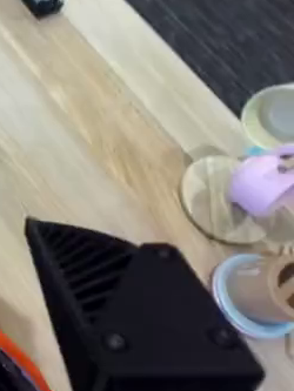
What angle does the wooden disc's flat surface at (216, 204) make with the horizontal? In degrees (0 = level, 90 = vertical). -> 3 deg.
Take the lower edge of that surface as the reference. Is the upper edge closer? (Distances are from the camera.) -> No.
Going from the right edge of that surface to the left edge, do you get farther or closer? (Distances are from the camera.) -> Closer.
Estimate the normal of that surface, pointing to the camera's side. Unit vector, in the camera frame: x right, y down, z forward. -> (0.43, -0.34, -0.83)
